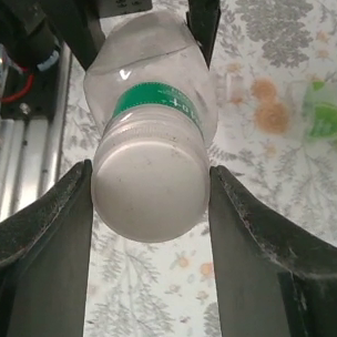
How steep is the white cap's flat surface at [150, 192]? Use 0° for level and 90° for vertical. 53°
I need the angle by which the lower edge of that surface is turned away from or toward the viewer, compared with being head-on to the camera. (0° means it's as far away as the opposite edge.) 30° away
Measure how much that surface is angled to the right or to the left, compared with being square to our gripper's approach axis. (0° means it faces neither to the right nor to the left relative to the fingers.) 2° right
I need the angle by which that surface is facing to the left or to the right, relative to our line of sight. 1° right
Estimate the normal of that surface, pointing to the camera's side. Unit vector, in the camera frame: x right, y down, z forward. (0.05, 0.46, -0.89)
